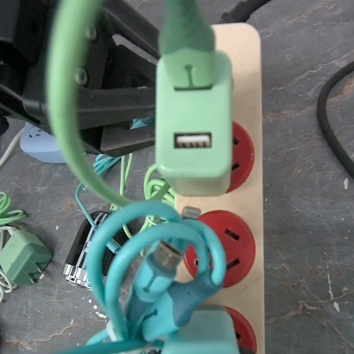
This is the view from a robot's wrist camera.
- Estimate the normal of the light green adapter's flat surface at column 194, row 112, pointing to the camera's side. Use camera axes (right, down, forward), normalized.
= (-0.21, -0.17, -0.96)
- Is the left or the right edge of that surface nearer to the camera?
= Right
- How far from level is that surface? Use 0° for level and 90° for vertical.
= 21°
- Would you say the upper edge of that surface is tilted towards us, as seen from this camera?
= No
